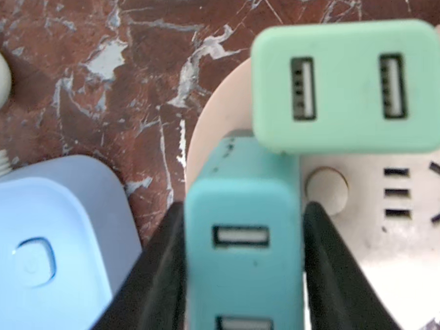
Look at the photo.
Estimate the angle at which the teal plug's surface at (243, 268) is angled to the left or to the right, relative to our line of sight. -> 6° to the left
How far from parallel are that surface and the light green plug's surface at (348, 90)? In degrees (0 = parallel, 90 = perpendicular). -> 5°
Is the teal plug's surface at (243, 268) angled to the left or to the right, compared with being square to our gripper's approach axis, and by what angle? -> 5° to the left
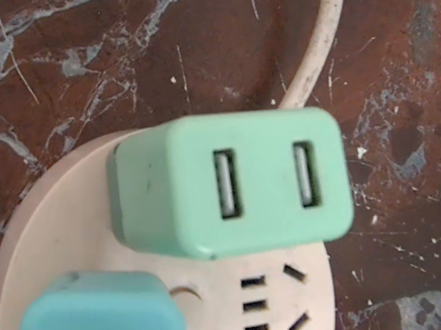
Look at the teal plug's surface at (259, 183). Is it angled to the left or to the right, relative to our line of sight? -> to the right
